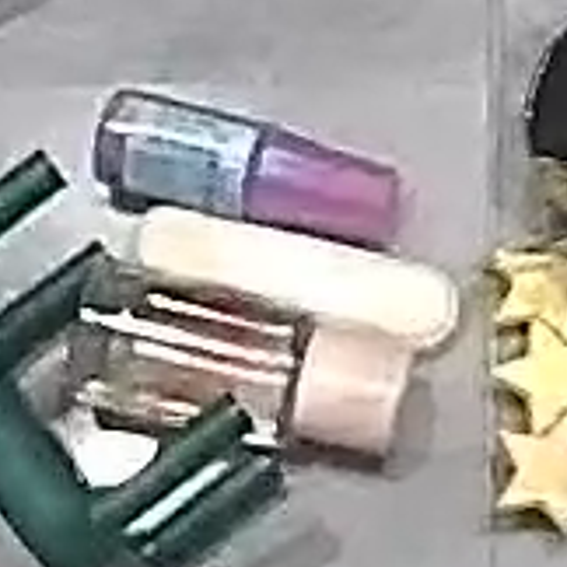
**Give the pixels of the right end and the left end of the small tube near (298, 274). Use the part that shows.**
(462, 313) and (135, 235)

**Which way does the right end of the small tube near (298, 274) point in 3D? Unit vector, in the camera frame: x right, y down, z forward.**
x=0.97, y=0.23, z=0.00

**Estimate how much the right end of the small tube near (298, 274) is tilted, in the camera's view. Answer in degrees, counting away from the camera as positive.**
1

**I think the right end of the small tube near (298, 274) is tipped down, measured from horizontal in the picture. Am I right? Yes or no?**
Yes

